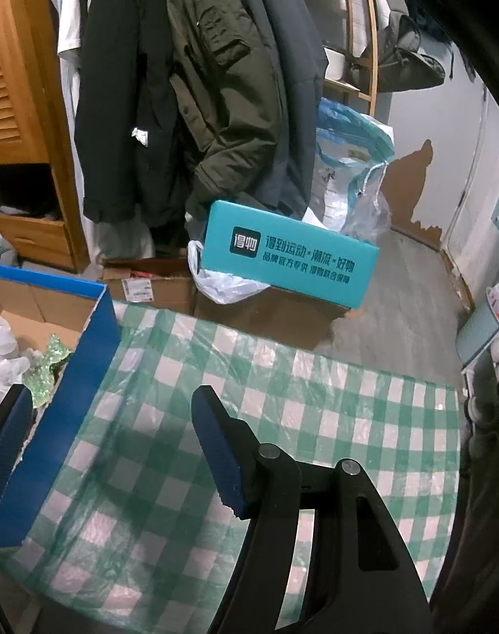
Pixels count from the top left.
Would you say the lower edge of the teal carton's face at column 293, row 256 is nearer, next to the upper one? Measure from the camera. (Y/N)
N
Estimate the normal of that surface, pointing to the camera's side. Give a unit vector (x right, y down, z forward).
x=0.00, y=0.52, z=-0.85
